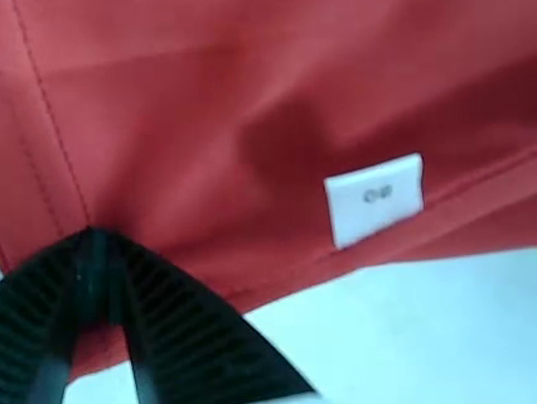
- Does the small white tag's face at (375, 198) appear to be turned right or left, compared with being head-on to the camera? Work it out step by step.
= Normal (right, down, forward): [0.22, 0.36, -0.90]
Result: right
